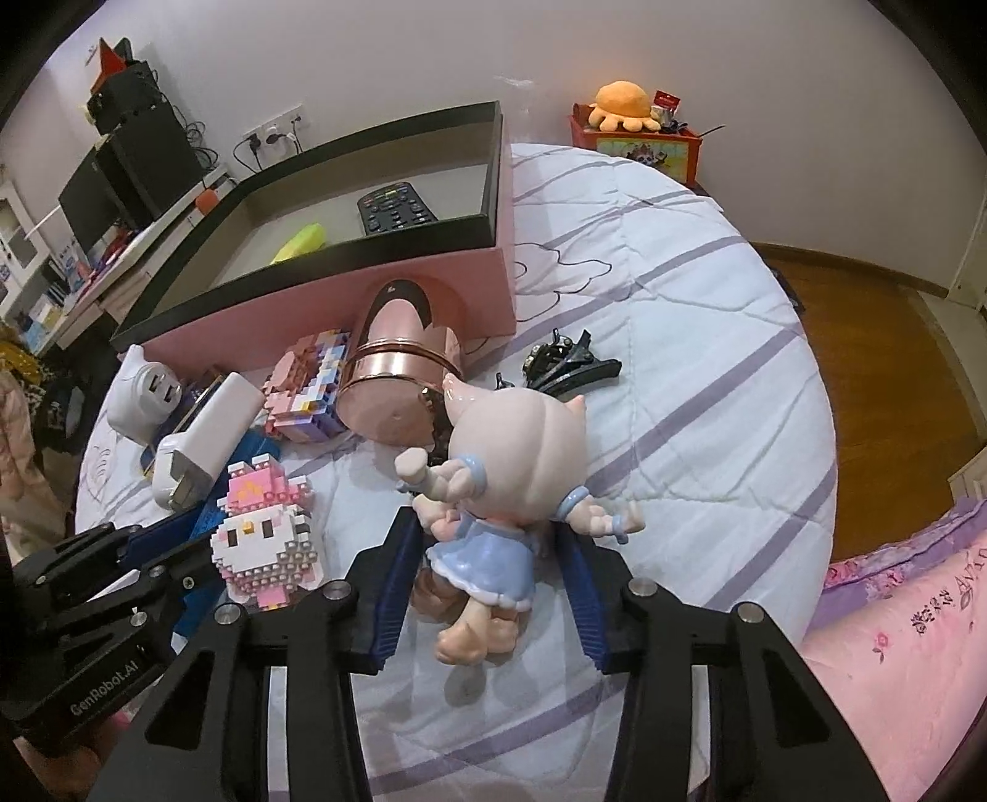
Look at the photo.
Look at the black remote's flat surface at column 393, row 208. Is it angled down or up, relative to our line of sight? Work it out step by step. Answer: Normal (right, down, forward): x=-0.18, y=-0.58, z=-0.80
Result: up
